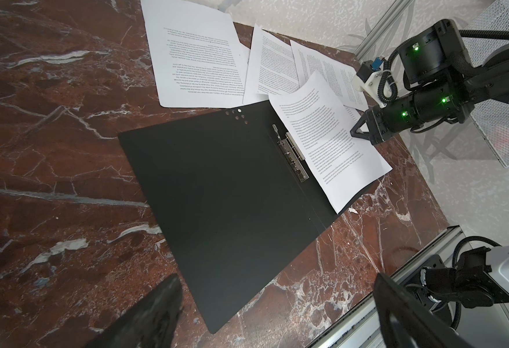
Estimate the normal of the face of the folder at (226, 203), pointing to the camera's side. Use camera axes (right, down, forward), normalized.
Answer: x=0.34, y=-0.40, z=-0.85
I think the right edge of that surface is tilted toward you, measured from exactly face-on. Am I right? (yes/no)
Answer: no
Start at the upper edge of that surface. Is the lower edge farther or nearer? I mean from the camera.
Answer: nearer
